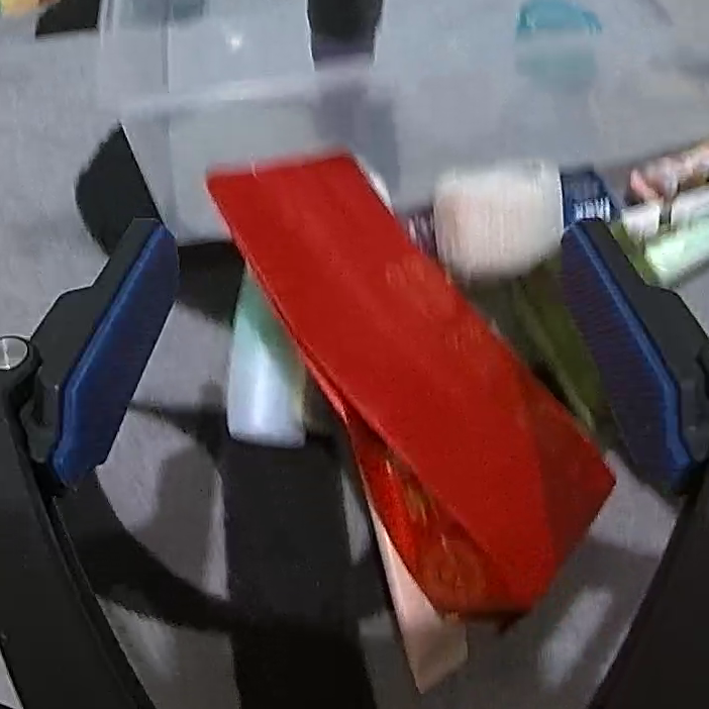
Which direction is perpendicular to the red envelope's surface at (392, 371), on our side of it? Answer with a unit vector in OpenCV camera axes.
x=0.42, y=-0.49, z=-0.76
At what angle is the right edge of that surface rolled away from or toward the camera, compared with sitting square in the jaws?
25° away from the camera
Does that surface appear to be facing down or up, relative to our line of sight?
Up
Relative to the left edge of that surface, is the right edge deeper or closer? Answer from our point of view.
Deeper
